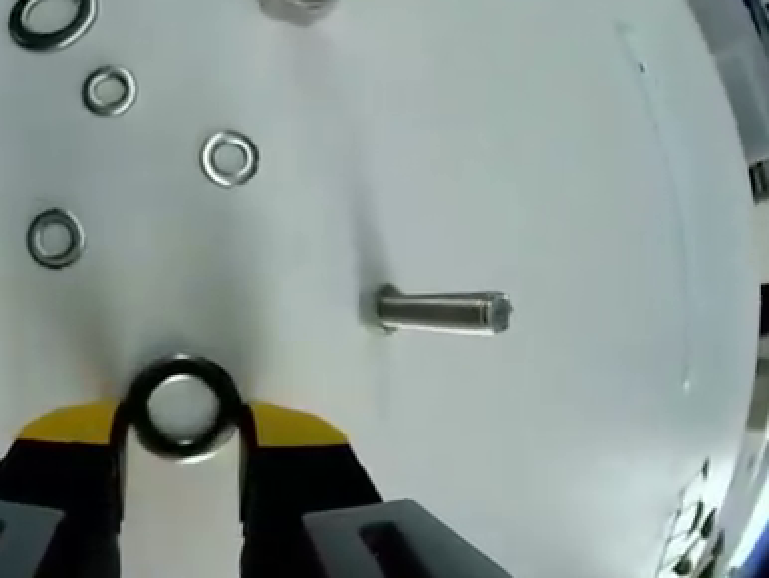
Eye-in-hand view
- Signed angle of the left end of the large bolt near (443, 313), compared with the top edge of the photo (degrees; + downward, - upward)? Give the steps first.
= Ends: left (374, 309); right (511, 315)
Result: -2
